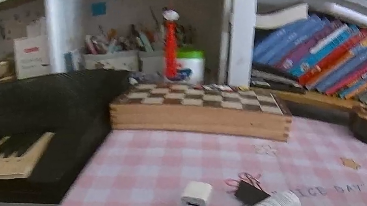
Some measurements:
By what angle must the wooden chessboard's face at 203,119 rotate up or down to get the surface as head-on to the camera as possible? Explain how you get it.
Normal (right, down, forward): x=-0.10, y=0.17, z=-0.98
Result: Turn it up by 13 degrees.
